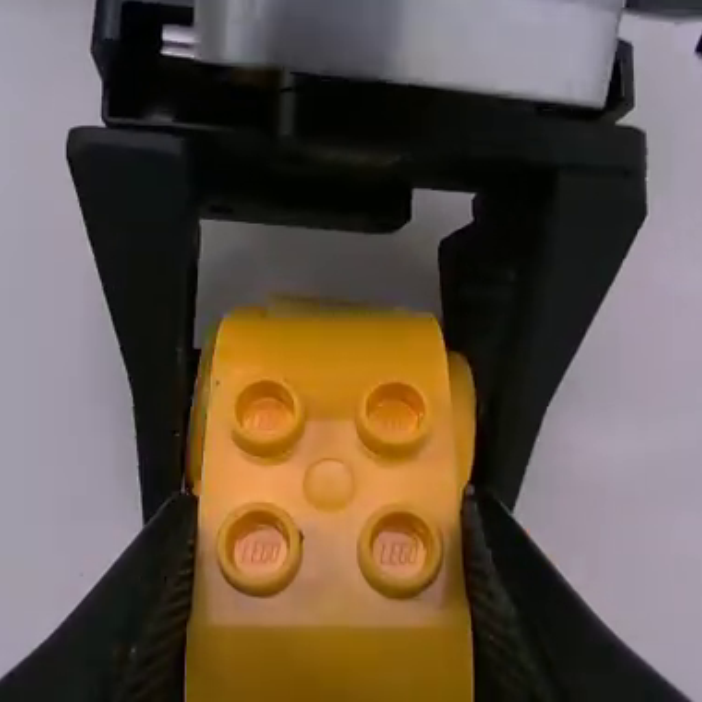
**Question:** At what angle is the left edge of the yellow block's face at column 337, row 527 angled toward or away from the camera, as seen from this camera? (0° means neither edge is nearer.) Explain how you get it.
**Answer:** Normal (right, down, forward): [0.06, -0.46, -0.88]
Result: toward the camera by 3 degrees

